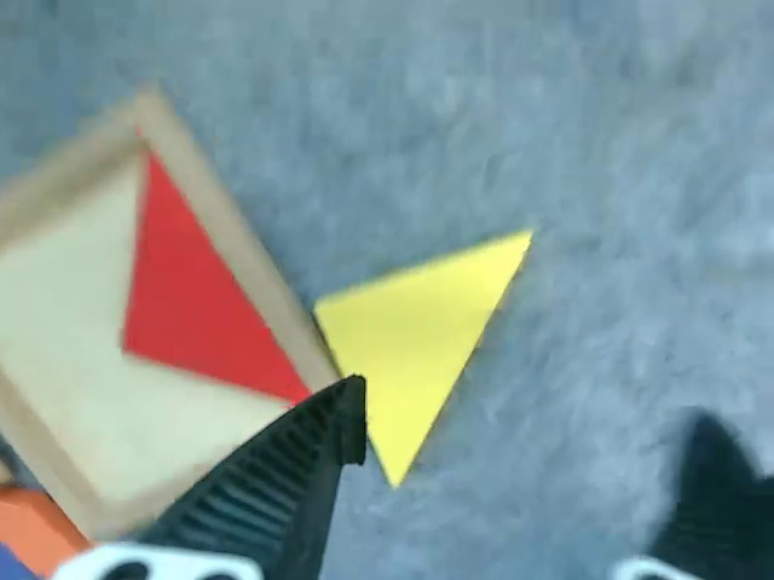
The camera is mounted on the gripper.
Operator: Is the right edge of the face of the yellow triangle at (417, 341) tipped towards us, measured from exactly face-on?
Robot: yes
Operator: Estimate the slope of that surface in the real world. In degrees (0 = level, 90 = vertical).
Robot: 1 degree
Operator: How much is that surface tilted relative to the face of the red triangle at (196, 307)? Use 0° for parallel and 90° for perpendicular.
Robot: 3 degrees
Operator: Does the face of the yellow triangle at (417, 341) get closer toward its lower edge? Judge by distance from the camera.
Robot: no
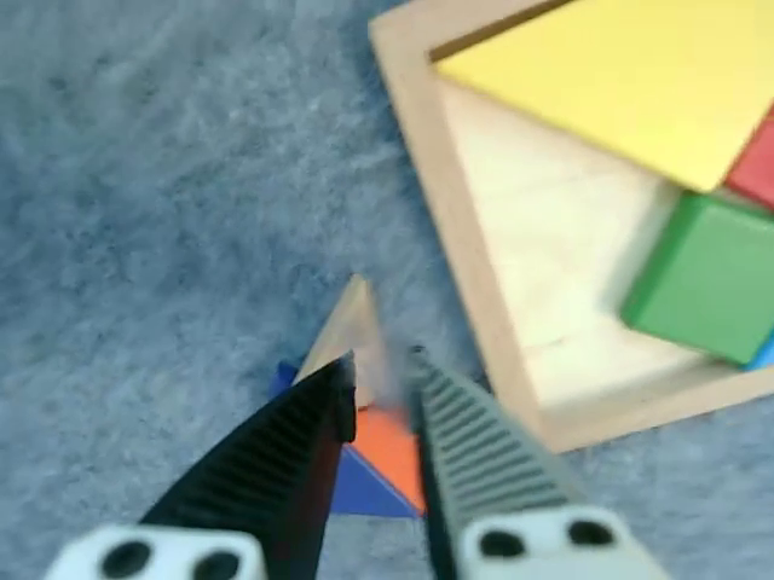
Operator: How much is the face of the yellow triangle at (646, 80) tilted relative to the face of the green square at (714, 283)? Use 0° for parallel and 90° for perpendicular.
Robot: 1 degree
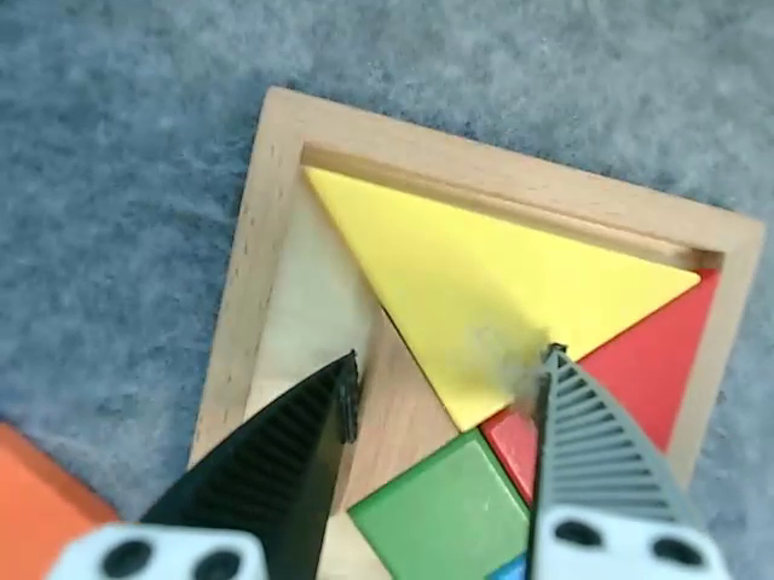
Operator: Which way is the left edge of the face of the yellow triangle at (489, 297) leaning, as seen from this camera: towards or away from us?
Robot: towards
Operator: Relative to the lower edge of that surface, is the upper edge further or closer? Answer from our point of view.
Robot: closer
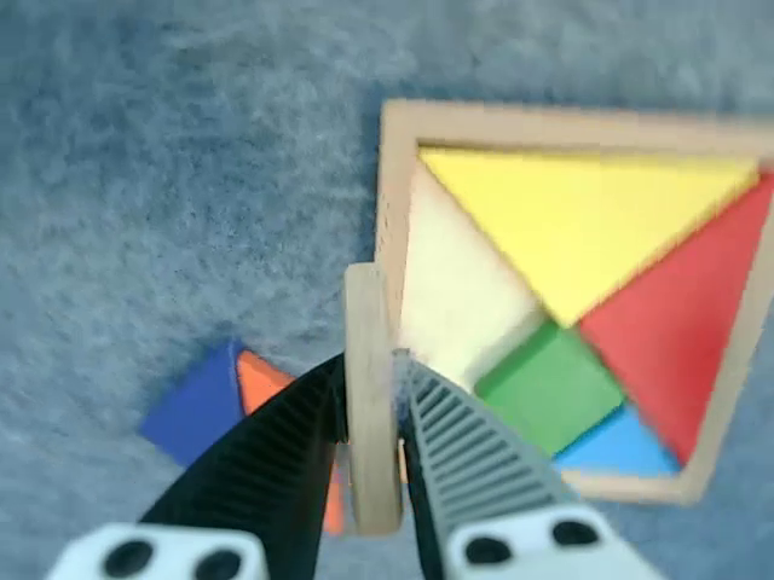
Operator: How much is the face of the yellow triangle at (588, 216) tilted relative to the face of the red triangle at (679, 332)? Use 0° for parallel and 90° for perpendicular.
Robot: 2 degrees
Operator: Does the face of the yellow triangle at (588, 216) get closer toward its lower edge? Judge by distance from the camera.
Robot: no
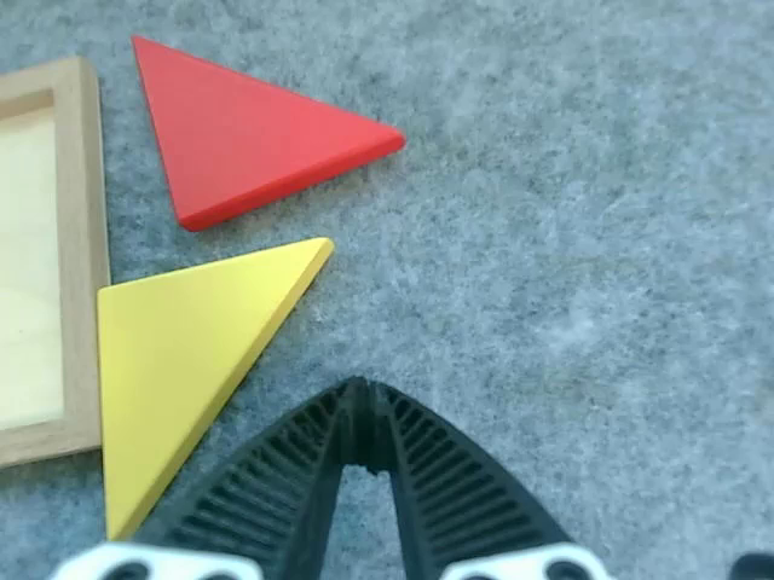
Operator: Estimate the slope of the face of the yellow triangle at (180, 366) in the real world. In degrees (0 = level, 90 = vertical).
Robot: 1 degree
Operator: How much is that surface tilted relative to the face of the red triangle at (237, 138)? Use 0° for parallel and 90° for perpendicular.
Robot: 2 degrees
